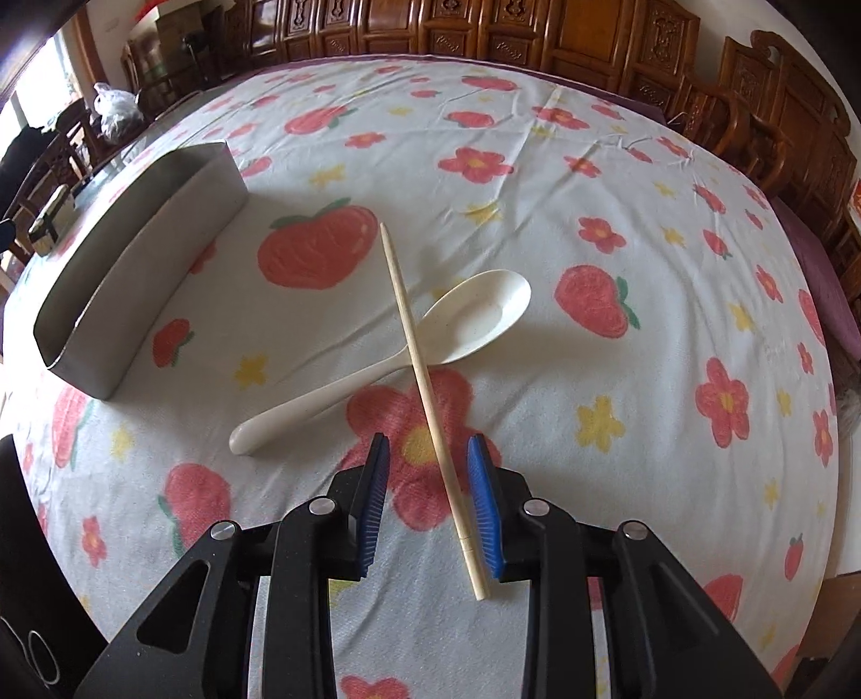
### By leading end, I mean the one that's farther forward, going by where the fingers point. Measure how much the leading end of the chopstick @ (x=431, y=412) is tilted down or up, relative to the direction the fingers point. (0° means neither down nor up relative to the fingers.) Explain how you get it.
Ends: upper (x=381, y=222); lower (x=483, y=599)
Axis, lower to upper (right, down, forward): x=-0.25, y=-0.86, z=0.45
Fingers: x=-0.01, y=-0.22, z=0.98
Result: Up by 50°

